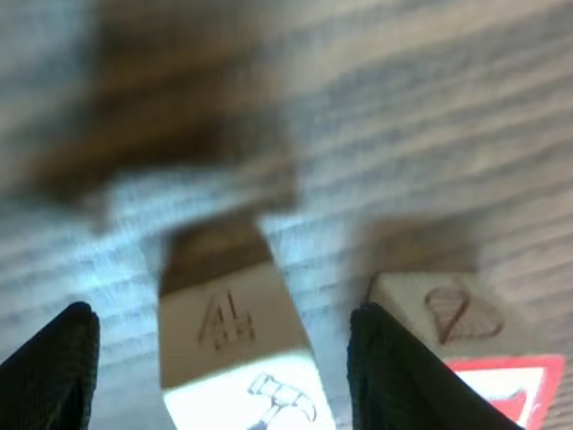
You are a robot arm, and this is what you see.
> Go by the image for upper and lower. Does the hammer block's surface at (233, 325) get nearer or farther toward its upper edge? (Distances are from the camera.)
farther
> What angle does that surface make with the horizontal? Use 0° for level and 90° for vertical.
90°
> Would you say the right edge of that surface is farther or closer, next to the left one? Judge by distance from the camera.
closer
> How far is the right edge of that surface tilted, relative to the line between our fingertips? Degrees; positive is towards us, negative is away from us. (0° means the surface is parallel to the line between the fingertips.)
17
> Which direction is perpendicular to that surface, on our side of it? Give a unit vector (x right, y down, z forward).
[-0.23, -0.83, -0.51]
